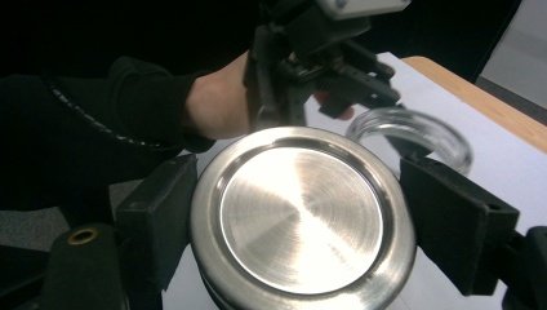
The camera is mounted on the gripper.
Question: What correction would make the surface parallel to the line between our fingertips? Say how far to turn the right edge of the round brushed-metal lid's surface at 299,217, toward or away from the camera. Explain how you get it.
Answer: Normal (right, down, forward): [0.05, -0.56, -0.83]
Line between the fingertips: [1.00, 0.01, 0.01]
Result: Turn it toward the camera by 3°

